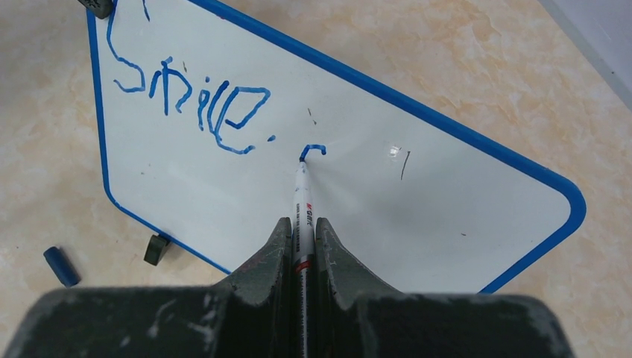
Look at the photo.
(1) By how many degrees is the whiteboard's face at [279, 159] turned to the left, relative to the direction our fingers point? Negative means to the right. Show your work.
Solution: Normal (right, down, forward): [-0.34, 0.50, -0.80]
Fingers: [0.00, -0.76, 0.65]
Result: 21
